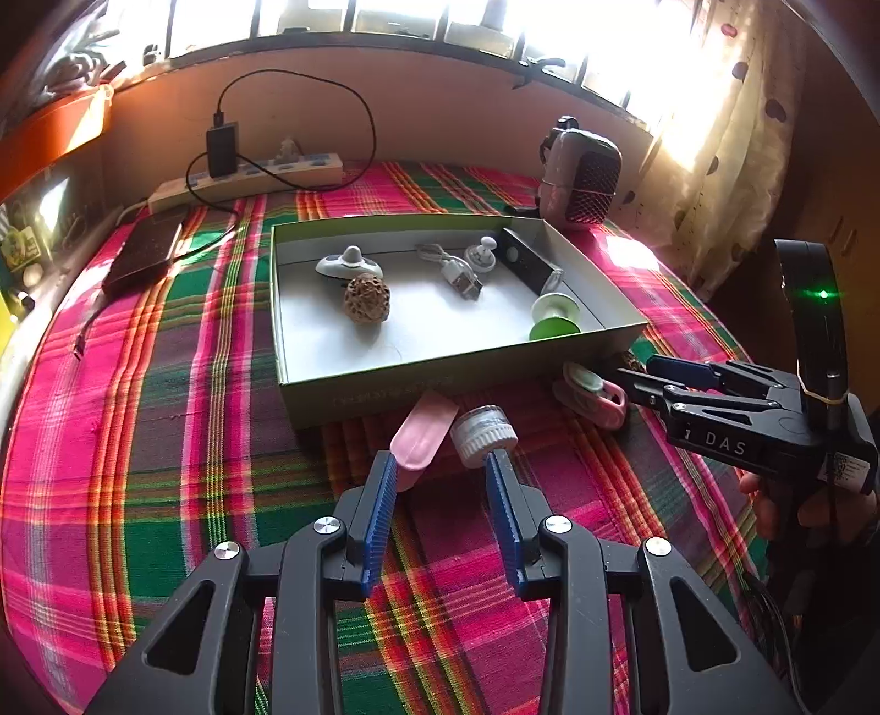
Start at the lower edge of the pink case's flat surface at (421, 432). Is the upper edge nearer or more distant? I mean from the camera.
More distant.
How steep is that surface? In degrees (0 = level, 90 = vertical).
2 degrees.
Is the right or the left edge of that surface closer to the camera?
Left.
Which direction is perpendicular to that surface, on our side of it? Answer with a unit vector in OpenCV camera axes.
(0.21, -0.69, -0.69)
